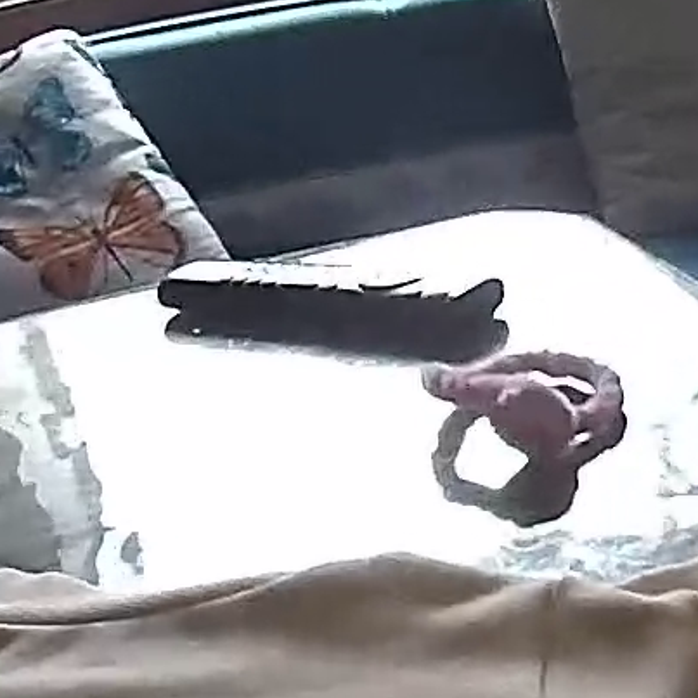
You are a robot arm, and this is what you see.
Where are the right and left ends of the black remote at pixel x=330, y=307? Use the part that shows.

x=502, y=326 and x=157, y=292

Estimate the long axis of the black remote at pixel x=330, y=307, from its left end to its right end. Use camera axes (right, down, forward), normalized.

x=0.77, y=0.10, z=-0.63

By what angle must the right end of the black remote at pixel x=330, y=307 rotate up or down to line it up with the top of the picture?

turn it up by 6 deg

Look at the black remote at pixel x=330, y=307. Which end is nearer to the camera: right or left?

right

